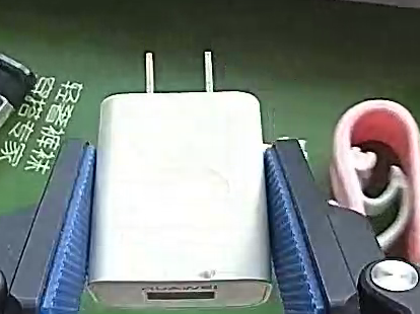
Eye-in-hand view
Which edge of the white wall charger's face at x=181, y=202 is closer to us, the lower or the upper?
The lower edge
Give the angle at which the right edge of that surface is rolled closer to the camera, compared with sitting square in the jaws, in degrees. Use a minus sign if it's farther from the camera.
1
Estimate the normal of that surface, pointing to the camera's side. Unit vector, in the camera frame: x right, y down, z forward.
x=0.03, y=-0.39, z=-0.92
